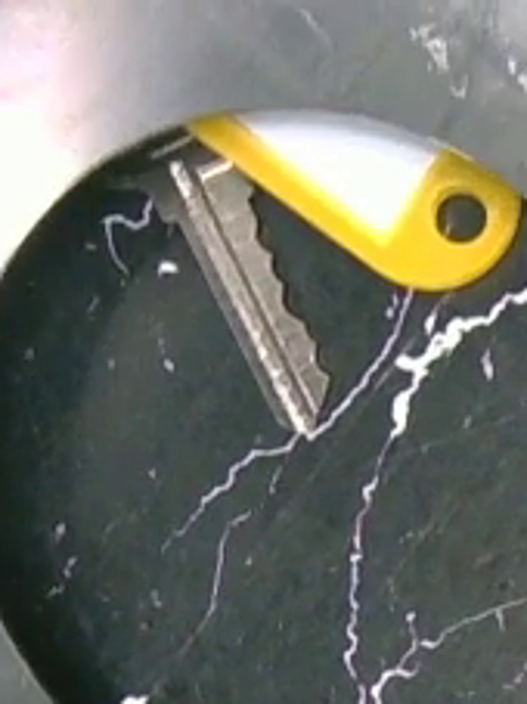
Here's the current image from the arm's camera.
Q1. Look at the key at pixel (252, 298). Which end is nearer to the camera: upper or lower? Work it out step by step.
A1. Ends: lower (315, 433); upper (181, 148)
Axis, upper to lower (right, down, forward): x=0.35, y=0.90, z=-0.26
Result: lower

